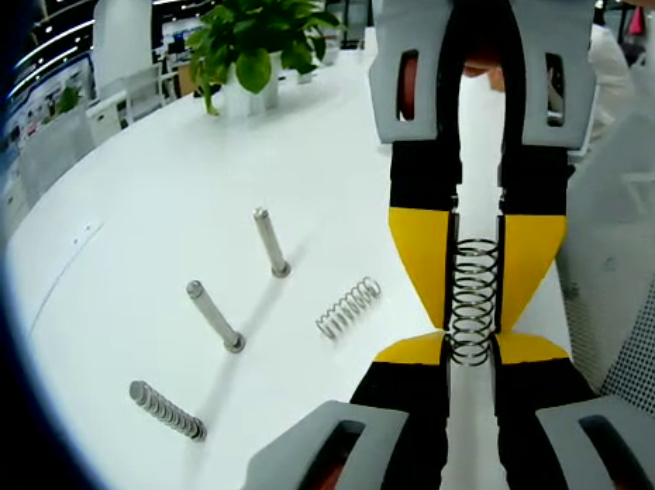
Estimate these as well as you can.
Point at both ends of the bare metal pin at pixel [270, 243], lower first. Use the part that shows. [284, 277] and [258, 208]
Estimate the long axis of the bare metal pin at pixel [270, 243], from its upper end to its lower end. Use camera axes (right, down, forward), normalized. [0.17, 0.73, 0.66]
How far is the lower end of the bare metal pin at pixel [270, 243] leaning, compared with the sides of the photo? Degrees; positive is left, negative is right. -20
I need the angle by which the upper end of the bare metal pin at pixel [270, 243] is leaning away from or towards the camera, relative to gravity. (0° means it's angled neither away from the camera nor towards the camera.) 0 deg
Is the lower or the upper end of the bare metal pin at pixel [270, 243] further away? the lower end
